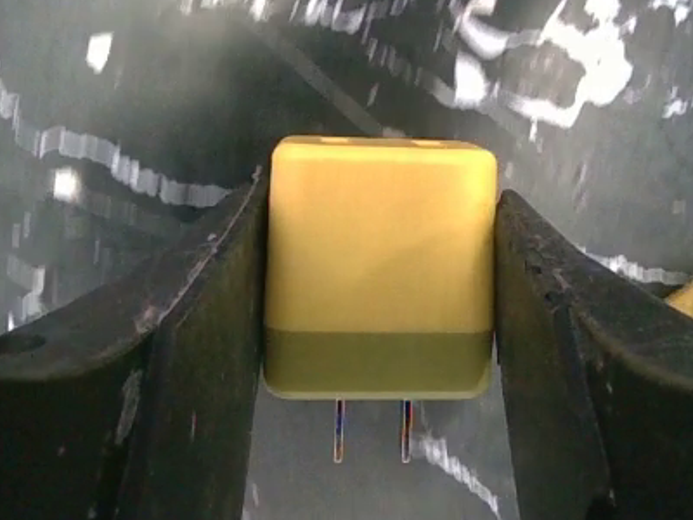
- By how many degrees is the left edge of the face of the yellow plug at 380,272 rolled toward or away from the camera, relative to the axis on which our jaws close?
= 3° toward
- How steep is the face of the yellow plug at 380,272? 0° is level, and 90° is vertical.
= 7°
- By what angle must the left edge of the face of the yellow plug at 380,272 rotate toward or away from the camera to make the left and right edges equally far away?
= turn it 2° away from the camera
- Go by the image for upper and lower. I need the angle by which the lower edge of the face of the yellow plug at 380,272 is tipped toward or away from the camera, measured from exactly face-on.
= 12° away
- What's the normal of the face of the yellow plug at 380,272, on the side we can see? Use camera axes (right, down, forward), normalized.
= [-0.01, 0.19, -0.98]
